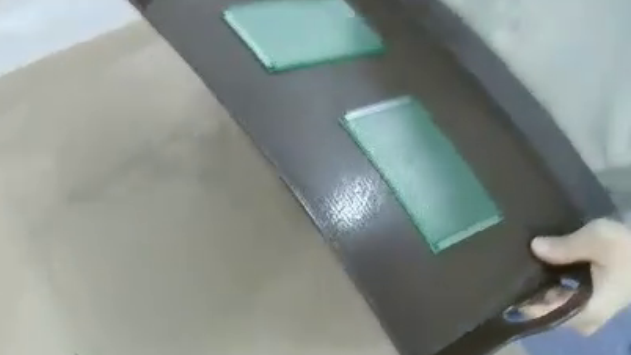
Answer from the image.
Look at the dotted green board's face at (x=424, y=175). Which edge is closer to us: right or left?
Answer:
left
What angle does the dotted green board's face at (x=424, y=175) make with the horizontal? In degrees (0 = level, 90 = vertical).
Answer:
4 degrees
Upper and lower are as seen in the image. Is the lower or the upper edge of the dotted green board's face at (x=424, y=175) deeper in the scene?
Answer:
upper
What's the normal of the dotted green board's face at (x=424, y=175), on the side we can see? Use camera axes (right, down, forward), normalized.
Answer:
x=0.28, y=-0.55, z=-0.78
